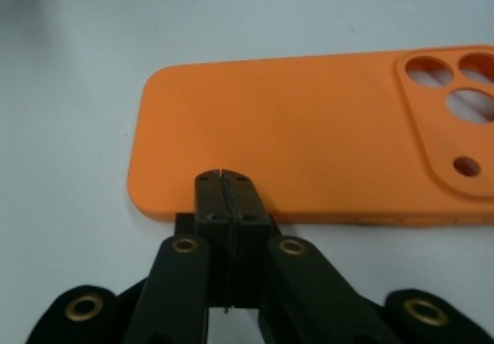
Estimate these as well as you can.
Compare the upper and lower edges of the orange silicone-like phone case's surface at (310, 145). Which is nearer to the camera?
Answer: Lower.
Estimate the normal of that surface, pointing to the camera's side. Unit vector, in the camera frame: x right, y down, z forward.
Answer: x=-0.05, y=-0.45, z=-0.89
